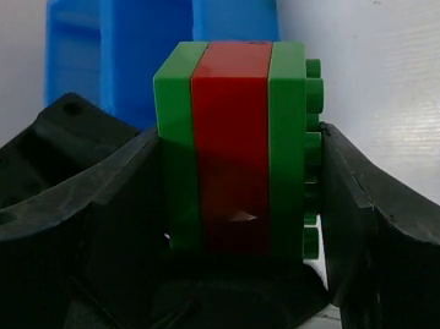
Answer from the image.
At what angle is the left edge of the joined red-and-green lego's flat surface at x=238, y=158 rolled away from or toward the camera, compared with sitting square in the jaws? 2 degrees away
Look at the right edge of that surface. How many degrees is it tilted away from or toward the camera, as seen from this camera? 6 degrees toward
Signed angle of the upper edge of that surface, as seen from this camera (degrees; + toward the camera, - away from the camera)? 30
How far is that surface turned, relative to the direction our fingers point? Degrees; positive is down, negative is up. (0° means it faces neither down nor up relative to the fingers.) -30
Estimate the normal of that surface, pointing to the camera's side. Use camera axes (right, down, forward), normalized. x=-0.12, y=0.51, z=-0.85
